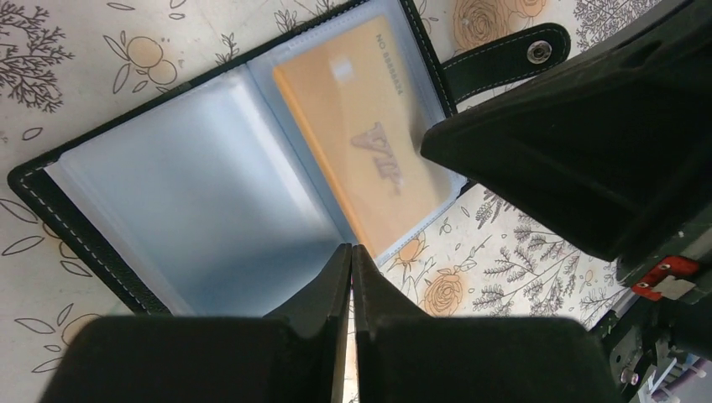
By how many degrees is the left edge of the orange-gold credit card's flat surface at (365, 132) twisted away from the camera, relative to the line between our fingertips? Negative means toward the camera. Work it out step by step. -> Normal (right, down, forward): (0.46, 0.11, -0.88)
Line between the fingertips: (1.00, 0.00, 0.00)
Result: -28
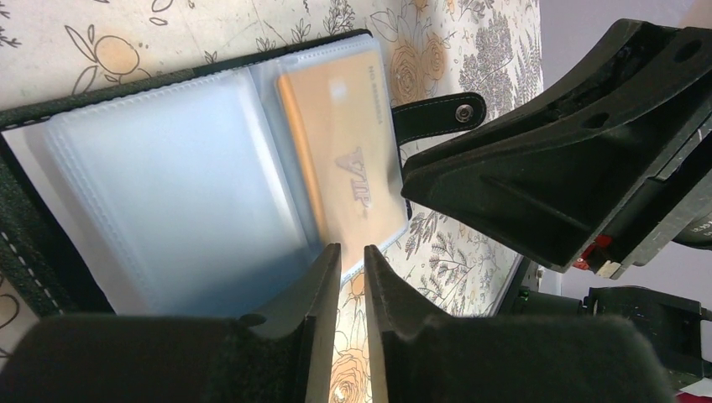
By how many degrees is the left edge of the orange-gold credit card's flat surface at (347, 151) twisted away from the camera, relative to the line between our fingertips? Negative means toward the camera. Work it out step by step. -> Normal (right, down, forward): (0.75, 0.13, -0.65)
Line between the fingertips: (1.00, 0.00, 0.00)
Result: -49
